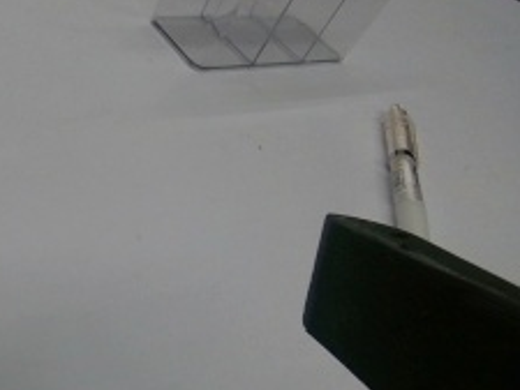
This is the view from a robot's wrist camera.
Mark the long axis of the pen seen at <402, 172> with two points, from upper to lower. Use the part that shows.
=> <394, 104> and <411, 240>
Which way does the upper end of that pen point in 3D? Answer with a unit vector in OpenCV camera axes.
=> [0.08, -0.66, 0.75]
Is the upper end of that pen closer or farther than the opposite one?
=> farther
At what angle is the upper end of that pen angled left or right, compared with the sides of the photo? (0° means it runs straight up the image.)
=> 7° left
